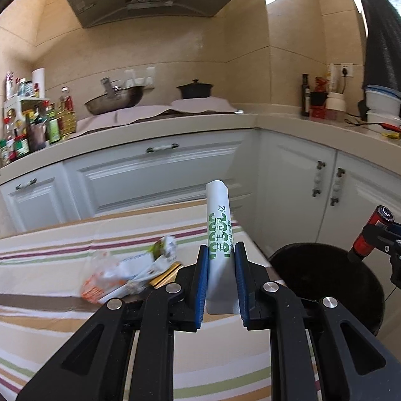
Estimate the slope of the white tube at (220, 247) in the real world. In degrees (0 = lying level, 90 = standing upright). 28 degrees
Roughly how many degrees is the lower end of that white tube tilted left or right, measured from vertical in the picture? right by 2 degrees
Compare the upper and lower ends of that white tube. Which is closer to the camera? lower
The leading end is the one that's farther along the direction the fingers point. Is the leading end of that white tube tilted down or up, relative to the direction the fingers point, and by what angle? up by 40 degrees
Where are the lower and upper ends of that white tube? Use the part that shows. (223, 314) and (218, 180)
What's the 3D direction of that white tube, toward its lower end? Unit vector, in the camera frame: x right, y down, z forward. [-0.02, 0.82, -0.57]
